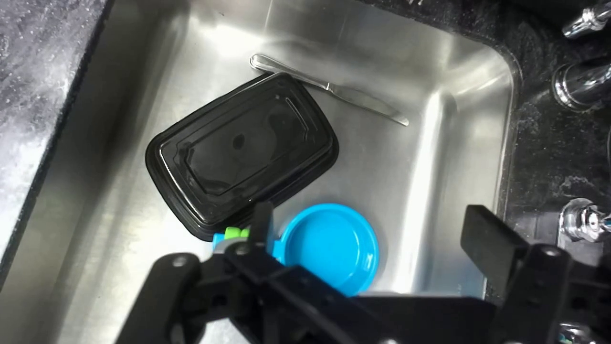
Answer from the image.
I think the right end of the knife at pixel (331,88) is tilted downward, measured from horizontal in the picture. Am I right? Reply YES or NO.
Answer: YES
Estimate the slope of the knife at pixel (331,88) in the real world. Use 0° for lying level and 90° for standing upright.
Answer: 4°
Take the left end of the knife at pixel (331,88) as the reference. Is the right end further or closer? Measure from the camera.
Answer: Further
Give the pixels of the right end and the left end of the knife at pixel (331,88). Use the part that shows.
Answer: (410,120) and (251,56)
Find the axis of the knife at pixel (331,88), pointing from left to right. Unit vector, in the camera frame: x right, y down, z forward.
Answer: (0.93, 0.32, 0.20)
